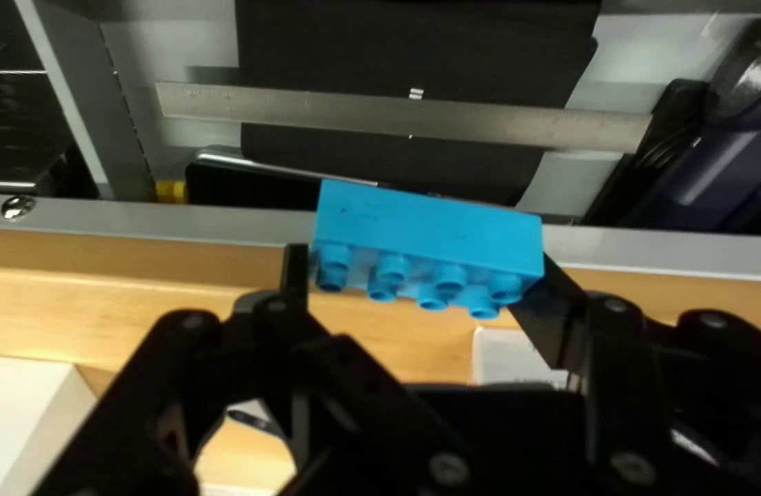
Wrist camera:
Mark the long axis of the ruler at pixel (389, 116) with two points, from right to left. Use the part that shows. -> (646, 137) and (156, 97)
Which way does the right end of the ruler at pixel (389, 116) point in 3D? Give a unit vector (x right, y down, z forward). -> (0.99, 0.13, -0.08)
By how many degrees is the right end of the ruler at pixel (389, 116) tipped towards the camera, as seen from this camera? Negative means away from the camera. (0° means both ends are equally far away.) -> 6
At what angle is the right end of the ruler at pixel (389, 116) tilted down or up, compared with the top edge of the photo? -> 5 degrees down
